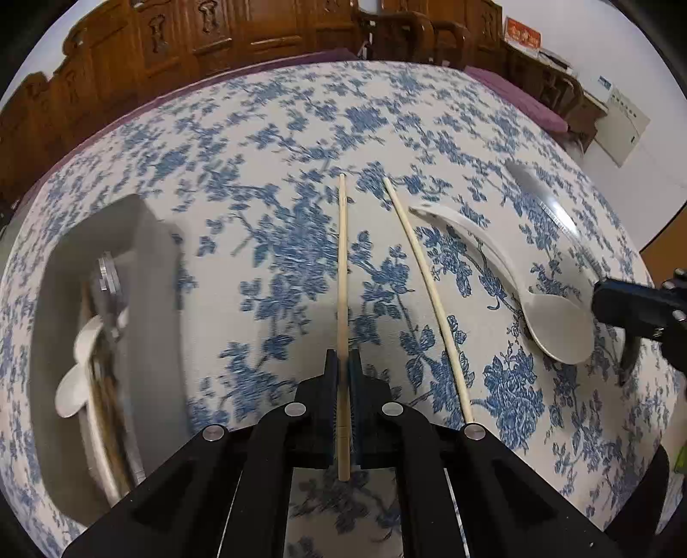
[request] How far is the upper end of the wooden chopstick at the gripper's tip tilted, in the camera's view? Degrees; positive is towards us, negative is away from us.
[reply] -31
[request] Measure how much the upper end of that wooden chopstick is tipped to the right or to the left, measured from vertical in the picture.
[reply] 0 deg
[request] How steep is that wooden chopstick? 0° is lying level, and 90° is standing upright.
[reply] 3 deg
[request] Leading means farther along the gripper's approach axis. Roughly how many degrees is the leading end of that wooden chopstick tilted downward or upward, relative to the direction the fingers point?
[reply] Up by 46 deg
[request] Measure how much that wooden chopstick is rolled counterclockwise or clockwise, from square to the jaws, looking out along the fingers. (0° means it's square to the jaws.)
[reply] 0 deg
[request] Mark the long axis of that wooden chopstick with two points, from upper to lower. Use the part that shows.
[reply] [342, 173] and [343, 481]
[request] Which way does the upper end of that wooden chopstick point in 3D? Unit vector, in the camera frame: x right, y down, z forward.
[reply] [0.00, -0.85, 0.52]
